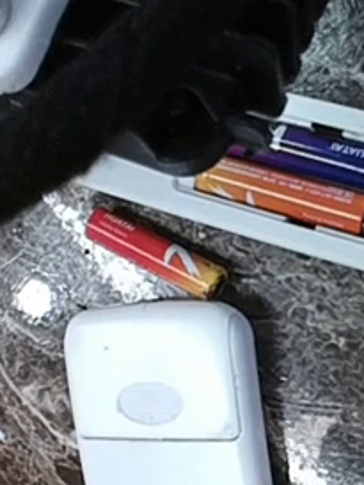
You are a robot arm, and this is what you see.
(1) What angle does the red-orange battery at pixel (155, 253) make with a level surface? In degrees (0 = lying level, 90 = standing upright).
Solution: 1 degree
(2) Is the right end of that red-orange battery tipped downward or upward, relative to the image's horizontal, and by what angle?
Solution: Downward by 28 degrees
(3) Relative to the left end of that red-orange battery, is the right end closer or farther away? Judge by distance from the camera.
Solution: Closer
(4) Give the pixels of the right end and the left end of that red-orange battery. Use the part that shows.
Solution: (221, 288) and (90, 218)
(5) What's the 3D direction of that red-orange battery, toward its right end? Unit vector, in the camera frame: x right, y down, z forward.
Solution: (0.83, 0.41, -0.39)
